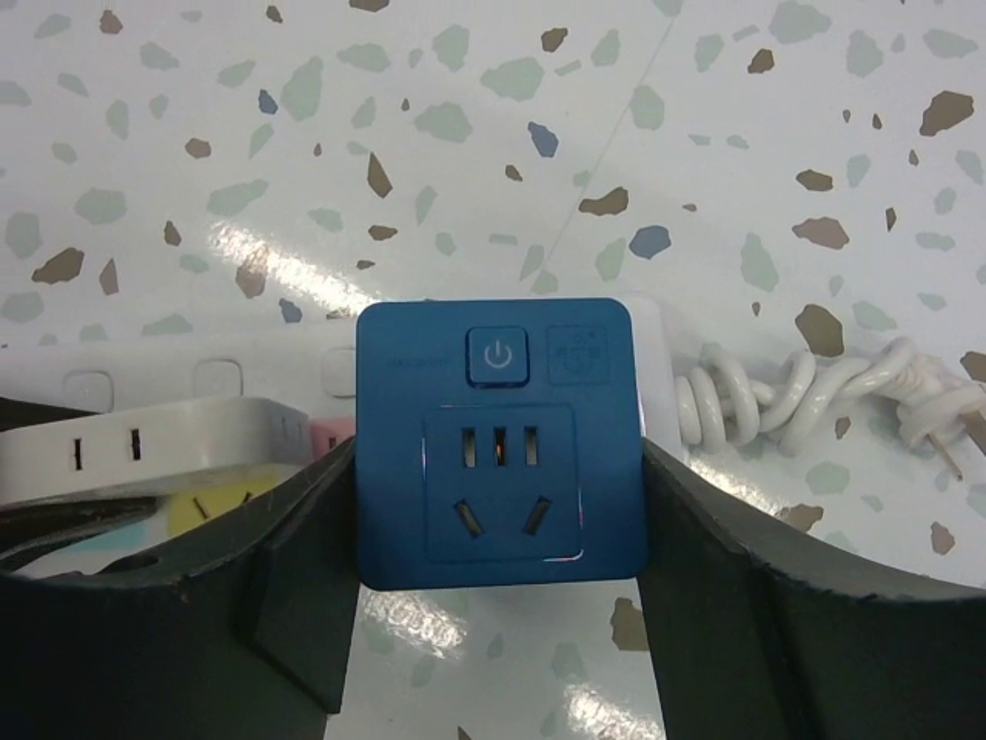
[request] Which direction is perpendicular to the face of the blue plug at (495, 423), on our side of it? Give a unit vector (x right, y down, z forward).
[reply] [0.04, -0.25, -0.97]
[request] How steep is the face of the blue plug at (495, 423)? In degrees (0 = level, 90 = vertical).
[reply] 7°.
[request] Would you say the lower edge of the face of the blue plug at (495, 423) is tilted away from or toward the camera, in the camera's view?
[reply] Toward.
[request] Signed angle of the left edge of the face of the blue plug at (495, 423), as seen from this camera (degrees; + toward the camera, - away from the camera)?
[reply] 2
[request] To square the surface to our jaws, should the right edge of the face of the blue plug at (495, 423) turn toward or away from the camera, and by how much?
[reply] Turn it 3° toward the camera.
